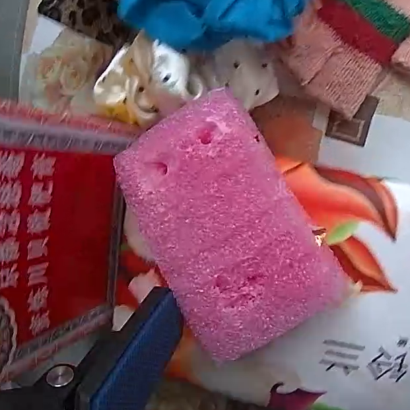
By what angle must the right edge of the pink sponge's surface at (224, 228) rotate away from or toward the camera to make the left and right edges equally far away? Turn it 13 degrees away from the camera
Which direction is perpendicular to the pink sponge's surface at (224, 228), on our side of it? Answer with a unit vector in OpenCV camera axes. (-0.27, -0.04, -0.96)
